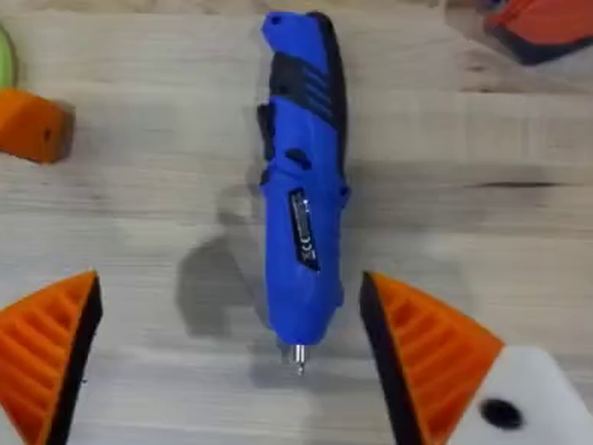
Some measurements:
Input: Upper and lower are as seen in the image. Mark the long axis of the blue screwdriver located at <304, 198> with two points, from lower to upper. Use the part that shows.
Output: <303, 373> and <305, 10>
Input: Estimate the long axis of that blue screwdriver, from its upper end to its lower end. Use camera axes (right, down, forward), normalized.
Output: (0.00, 1.00, -0.03)
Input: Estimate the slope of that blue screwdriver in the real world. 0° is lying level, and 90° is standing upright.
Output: 3 deg
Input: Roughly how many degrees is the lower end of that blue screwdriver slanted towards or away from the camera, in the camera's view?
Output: 5 deg towards
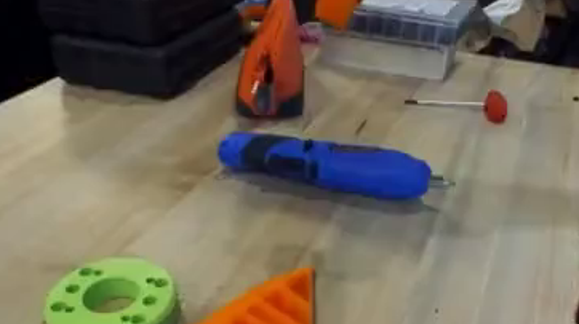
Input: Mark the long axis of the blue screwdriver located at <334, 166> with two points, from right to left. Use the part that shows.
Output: <450, 184> and <218, 148>
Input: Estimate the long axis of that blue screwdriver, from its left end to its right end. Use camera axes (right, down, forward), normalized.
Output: (0.94, 0.14, -0.32)
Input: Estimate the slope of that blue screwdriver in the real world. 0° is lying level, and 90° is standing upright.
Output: 2 deg
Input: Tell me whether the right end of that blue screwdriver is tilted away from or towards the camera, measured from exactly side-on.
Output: towards
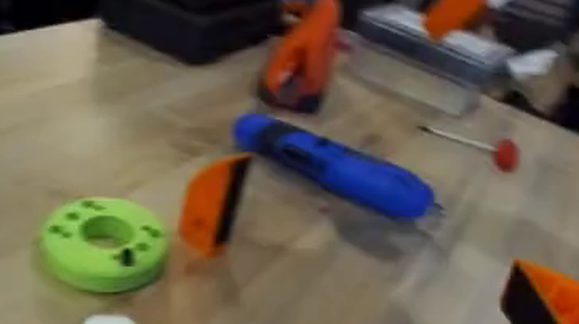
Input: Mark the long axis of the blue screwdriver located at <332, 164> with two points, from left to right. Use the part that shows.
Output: <235, 122> and <431, 208>
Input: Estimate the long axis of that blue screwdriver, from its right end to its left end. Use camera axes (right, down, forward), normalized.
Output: (-0.87, -0.39, 0.29)
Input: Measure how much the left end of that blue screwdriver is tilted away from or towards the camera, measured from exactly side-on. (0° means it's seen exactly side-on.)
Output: 14 deg away
